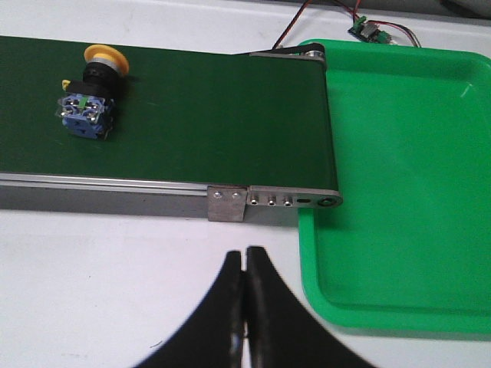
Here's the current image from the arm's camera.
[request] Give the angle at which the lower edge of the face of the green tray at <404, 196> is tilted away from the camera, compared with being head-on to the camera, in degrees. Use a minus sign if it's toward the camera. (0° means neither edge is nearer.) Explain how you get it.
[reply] Normal (right, down, forward): [0.08, -0.49, -0.87]
Result: -31
